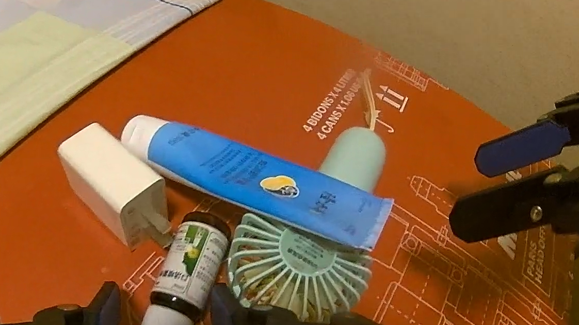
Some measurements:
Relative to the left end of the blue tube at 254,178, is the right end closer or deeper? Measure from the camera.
Closer
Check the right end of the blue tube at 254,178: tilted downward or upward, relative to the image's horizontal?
Downward
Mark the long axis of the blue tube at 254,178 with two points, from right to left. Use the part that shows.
383,229 and 123,131
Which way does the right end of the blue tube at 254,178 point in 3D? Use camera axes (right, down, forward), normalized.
(0.92, 0.32, -0.21)
